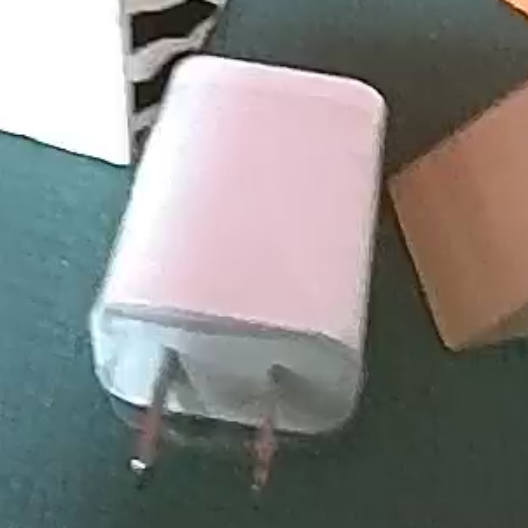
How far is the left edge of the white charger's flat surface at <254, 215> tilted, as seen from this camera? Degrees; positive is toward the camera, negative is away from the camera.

4

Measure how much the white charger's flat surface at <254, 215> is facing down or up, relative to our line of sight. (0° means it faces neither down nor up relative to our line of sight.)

Up by 38°.

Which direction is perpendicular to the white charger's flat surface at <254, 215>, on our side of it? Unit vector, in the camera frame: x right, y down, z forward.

x=0.06, y=-0.58, z=-0.81

